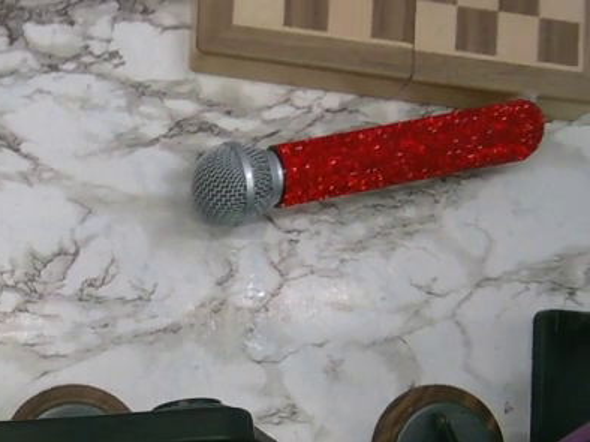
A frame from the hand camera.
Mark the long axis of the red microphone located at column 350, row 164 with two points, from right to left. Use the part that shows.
column 544, row 126 and column 193, row 194
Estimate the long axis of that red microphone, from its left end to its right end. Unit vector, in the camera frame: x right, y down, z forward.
x=0.86, y=-0.16, z=0.49
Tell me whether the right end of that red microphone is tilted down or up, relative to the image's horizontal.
Up.
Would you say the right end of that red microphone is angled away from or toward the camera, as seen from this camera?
Away.
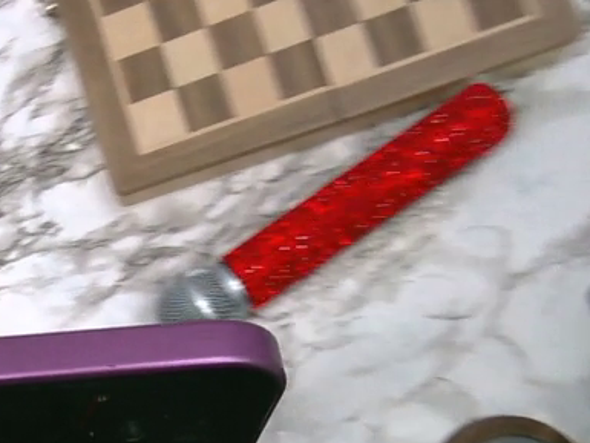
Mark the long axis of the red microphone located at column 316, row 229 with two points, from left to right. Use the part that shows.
column 166, row 329 and column 506, row 102
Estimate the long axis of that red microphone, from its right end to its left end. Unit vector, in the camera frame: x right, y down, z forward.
x=-0.78, y=0.52, z=-0.35
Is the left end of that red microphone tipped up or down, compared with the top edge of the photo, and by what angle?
34 degrees down.
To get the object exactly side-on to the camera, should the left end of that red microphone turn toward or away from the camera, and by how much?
Turn it 23 degrees away from the camera.
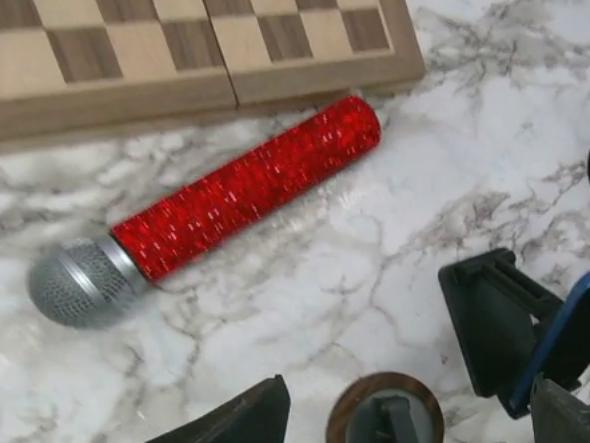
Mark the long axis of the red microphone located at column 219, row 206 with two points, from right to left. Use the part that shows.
column 375, row 114 and column 42, row 312
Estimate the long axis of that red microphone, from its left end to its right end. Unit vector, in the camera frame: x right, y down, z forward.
x=0.78, y=-0.52, z=0.34
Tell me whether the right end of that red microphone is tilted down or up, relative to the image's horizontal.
Up.
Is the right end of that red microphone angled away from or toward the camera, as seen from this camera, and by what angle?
16 degrees away.
